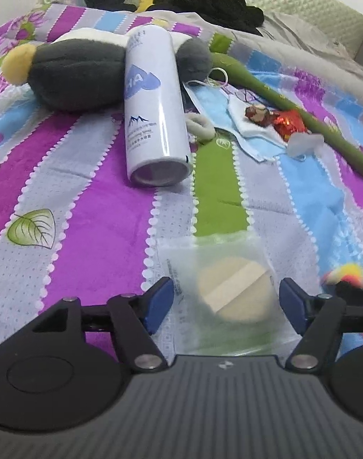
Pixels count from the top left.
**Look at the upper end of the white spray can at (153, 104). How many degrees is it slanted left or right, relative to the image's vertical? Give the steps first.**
Ends: upper (151, 24); lower (161, 186)
Result: Left by 4°.

